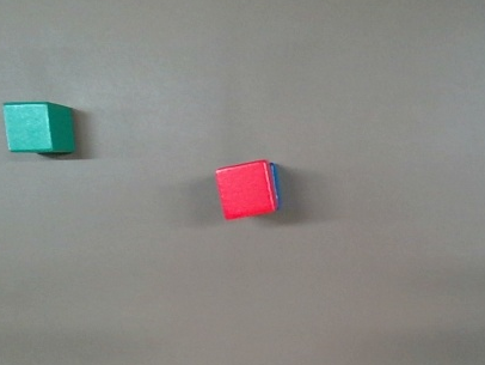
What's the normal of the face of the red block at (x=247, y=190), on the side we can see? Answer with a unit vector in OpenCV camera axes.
x=-0.16, y=0.06, z=-0.98

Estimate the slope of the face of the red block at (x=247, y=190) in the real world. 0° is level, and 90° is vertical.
3 degrees

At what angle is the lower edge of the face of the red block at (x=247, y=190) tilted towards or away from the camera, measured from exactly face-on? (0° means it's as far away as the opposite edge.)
away from the camera by 5 degrees

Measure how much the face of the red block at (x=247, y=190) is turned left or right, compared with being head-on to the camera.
left by 9 degrees

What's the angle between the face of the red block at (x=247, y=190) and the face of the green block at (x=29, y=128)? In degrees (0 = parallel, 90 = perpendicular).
4 degrees

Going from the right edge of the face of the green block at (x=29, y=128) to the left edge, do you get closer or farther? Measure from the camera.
farther

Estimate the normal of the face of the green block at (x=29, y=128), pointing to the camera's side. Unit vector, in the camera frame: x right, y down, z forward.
x=-0.10, y=0.06, z=-0.99

